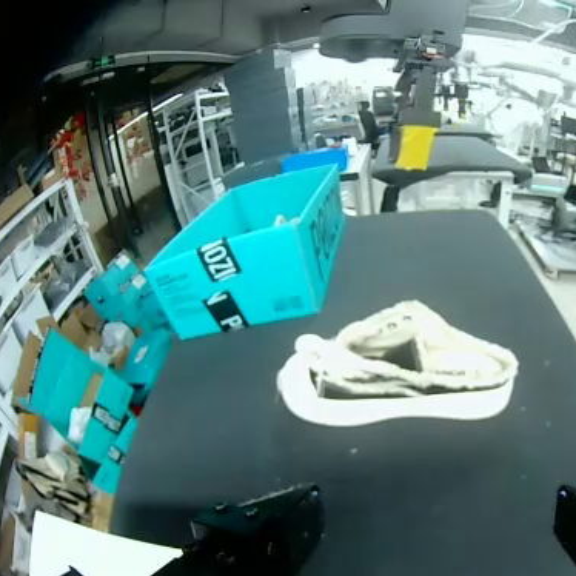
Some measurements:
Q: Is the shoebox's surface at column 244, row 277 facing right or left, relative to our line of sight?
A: left
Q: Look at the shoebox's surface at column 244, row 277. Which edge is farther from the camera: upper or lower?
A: lower
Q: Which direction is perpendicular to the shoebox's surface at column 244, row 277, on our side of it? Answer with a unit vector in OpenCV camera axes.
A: x=-0.19, y=0.55, z=-0.81
